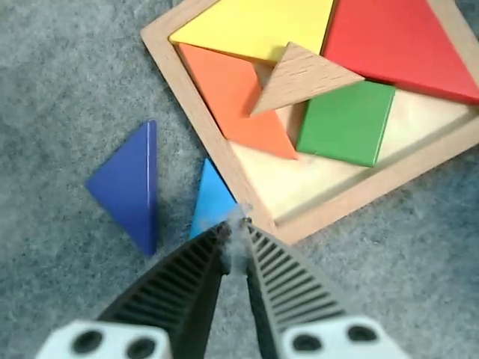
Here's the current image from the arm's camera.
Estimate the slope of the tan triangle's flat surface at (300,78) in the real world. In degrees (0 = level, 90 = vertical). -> 3°
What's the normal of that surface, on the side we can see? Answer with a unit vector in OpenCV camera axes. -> (-0.08, 0.04, -1.00)
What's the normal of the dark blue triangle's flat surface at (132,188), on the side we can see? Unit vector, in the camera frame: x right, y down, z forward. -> (-0.15, 0.06, -0.99)
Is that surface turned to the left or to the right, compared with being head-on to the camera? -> left
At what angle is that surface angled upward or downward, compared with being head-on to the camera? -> down by 5°
